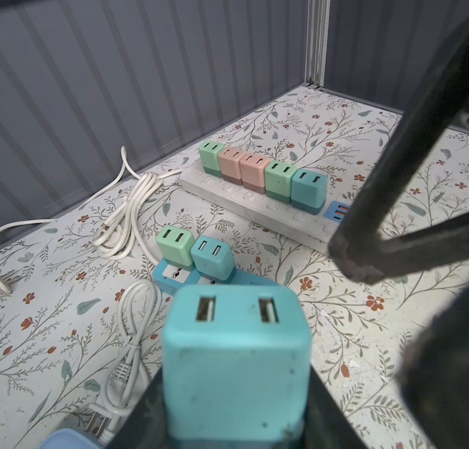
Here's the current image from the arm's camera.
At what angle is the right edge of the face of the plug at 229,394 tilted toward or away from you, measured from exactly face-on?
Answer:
toward by 2 degrees
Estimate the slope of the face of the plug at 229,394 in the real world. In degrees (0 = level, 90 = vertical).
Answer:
56 degrees
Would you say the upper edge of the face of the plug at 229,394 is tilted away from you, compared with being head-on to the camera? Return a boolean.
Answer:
false
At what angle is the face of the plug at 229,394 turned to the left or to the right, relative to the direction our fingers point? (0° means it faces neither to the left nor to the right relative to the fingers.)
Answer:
left by 1 degree
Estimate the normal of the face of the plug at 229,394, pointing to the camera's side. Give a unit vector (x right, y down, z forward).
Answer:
[-0.01, 0.22, -0.98]
